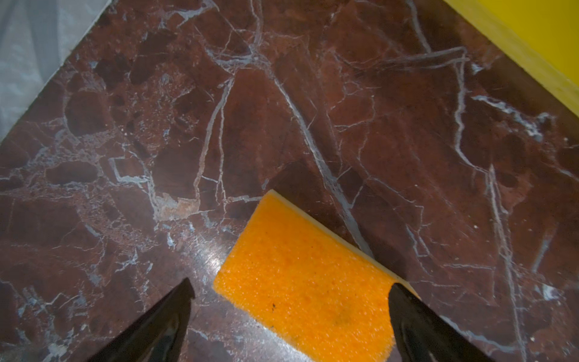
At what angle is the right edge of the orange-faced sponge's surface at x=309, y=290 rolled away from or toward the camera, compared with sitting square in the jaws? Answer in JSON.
{"direction": "toward", "degrees": 2}
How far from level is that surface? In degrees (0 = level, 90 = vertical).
3 deg
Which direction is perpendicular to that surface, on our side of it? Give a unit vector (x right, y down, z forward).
(-0.01, 0.04, -1.00)
